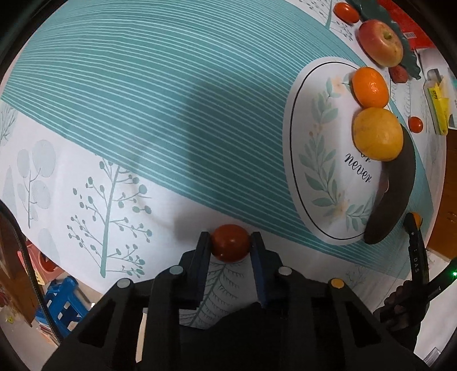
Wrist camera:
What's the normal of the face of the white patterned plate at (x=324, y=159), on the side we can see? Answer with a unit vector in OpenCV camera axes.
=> x=0.18, y=0.15, z=-0.97
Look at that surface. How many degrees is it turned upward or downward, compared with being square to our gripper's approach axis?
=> upward by 4°
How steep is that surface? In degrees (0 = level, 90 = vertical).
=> 0°
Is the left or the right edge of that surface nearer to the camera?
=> the left edge
